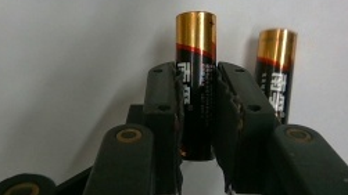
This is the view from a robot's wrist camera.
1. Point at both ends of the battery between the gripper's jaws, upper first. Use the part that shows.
<194, 11> and <200, 159>
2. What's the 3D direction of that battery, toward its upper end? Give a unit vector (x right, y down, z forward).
(-0.04, -0.98, -0.17)
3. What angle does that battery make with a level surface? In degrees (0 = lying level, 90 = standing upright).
13°.
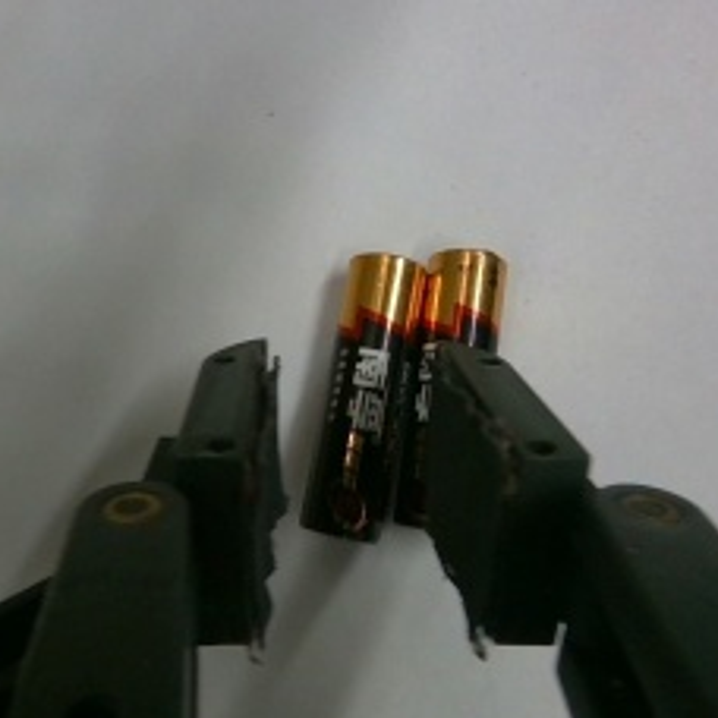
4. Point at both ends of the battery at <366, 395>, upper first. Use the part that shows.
<391, 254> and <340, 537>
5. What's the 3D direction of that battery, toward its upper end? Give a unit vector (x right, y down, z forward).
(0.17, -0.97, 0.16)
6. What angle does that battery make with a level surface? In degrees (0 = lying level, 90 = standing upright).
1°.
